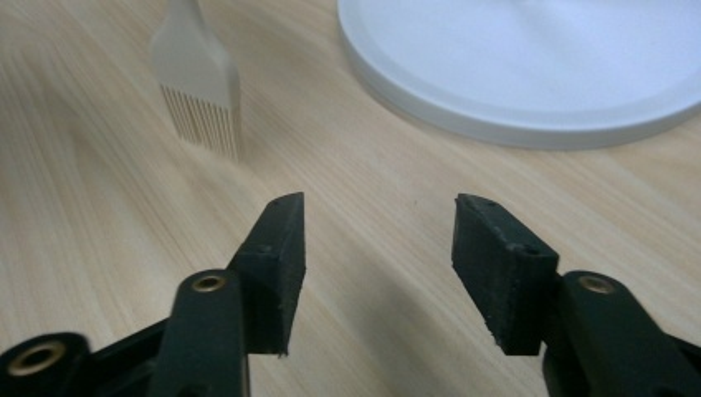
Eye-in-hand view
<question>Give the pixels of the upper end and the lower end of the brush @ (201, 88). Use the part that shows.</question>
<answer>(171, 0) and (226, 163)</answer>
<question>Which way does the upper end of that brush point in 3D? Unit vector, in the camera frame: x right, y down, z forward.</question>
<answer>[-0.04, -0.74, -0.67]</answer>
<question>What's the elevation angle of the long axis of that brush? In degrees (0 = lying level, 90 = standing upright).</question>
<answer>72 deg</answer>
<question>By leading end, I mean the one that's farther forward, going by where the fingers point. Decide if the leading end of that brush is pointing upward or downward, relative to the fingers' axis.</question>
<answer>down</answer>
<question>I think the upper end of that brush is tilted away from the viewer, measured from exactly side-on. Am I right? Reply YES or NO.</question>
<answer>NO</answer>
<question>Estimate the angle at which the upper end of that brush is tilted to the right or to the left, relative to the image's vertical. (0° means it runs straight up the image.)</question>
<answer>18 deg left</answer>
